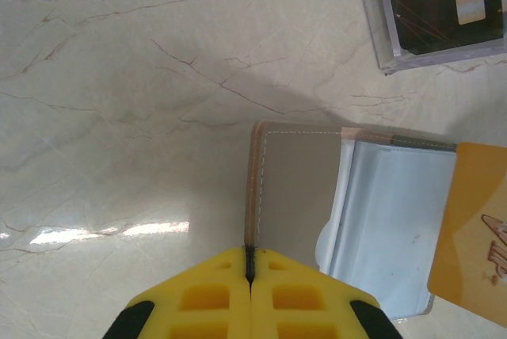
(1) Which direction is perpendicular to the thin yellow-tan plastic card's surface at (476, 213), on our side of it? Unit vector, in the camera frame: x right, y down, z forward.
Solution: x=-0.81, y=0.06, z=-0.58
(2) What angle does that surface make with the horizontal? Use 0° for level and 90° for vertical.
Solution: 73 degrees
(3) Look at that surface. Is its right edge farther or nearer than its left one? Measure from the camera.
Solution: nearer
